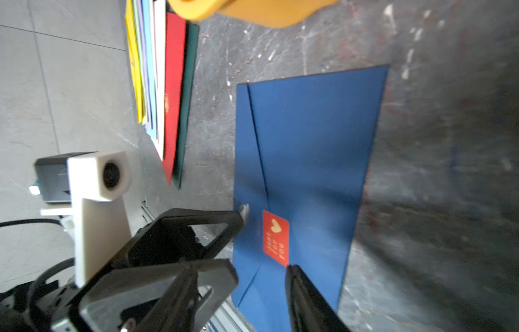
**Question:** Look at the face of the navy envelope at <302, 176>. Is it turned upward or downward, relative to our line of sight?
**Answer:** Down.

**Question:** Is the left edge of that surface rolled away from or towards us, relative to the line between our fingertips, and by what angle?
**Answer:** 50° away.

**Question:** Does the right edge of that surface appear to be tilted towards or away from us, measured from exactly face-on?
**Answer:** Towards.

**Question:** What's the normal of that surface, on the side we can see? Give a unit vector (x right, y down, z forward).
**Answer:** (-0.71, 0.14, -0.68)

